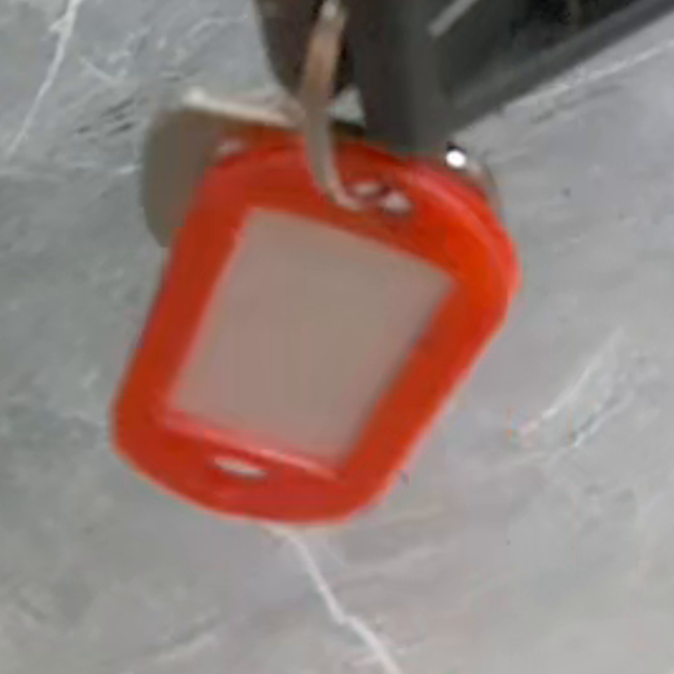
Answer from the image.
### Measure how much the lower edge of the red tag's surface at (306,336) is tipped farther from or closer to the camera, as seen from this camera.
41° farther

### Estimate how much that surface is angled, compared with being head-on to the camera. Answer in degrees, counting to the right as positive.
-8

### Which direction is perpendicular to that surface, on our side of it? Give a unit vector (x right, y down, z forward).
(-0.09, 0.66, -0.75)

